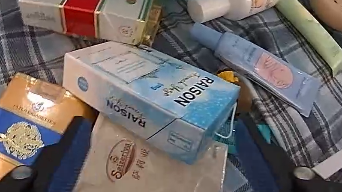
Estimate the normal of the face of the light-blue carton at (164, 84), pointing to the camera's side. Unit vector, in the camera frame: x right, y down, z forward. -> [0.20, -0.77, -0.60]
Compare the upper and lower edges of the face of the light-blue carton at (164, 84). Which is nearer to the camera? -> the lower edge
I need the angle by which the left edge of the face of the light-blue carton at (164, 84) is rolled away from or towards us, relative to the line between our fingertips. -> 10 degrees towards us
